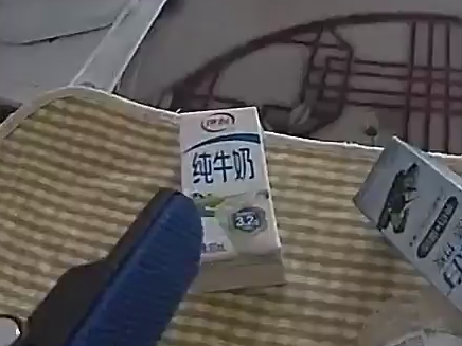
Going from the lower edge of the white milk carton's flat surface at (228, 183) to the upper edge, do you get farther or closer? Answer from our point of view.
farther

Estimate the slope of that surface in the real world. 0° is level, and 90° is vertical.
2 degrees

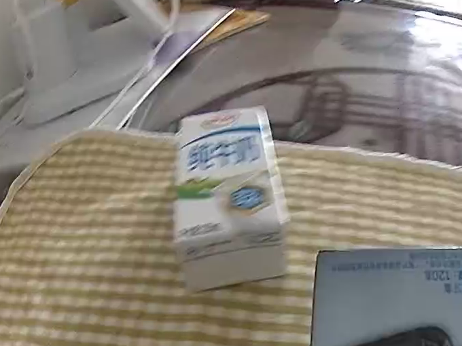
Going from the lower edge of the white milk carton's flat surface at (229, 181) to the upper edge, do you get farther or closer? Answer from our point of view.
farther

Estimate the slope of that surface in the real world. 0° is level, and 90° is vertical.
1 degree

